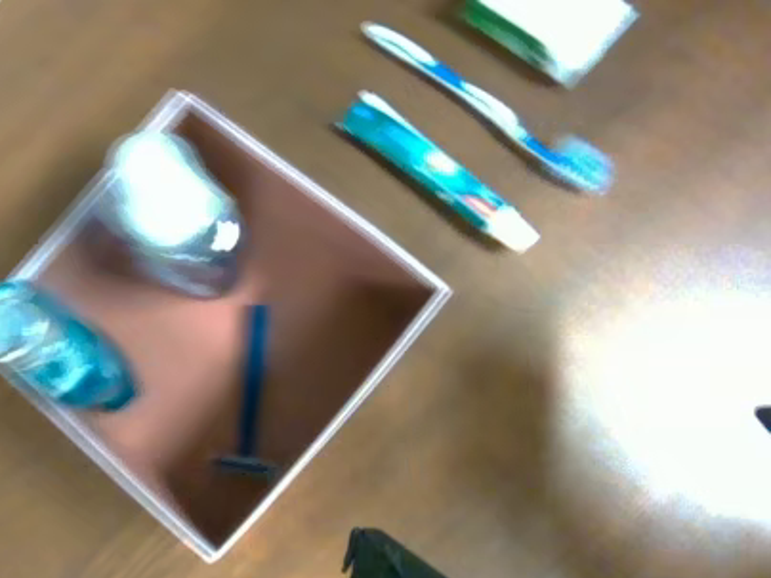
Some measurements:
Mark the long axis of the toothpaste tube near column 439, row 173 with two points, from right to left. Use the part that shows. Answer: column 529, row 246 and column 352, row 104
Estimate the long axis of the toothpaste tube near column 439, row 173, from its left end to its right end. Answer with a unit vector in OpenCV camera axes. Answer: [0.73, 0.68, -0.08]
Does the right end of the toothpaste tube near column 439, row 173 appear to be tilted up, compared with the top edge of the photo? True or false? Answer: false
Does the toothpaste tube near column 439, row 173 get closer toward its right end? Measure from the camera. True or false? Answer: true
